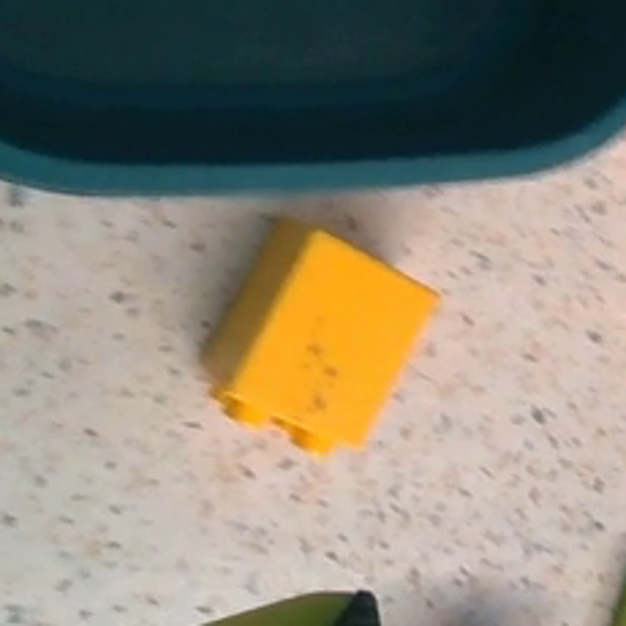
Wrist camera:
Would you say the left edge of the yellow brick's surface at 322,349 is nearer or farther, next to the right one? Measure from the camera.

Nearer

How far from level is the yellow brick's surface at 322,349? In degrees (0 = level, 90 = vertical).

2°

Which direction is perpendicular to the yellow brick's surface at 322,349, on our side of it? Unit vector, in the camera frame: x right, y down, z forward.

[0.25, 0.15, -0.96]

